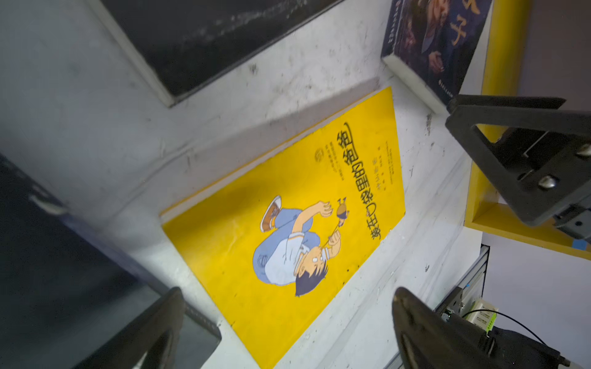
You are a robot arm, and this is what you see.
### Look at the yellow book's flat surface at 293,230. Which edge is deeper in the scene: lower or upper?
lower

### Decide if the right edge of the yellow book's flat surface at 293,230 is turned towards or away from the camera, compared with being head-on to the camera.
away

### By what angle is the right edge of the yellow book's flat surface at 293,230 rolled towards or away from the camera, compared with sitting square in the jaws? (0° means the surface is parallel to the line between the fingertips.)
36° away

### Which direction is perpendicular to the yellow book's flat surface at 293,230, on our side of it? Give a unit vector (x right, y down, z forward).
[0.62, 0.20, -0.76]

